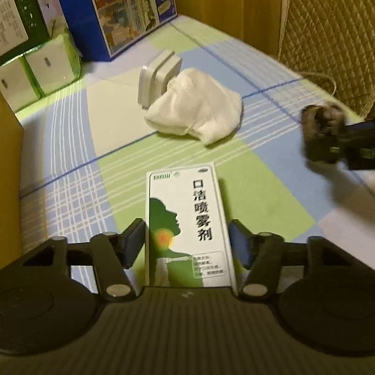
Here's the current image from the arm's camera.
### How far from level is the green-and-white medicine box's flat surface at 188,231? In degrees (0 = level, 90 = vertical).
2 degrees.

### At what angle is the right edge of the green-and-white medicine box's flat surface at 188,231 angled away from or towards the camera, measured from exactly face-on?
7 degrees towards.

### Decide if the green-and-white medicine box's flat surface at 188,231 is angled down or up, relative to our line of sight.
Up.

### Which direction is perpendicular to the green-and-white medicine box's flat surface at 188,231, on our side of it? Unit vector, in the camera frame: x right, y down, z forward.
[-0.12, -0.50, -0.86]

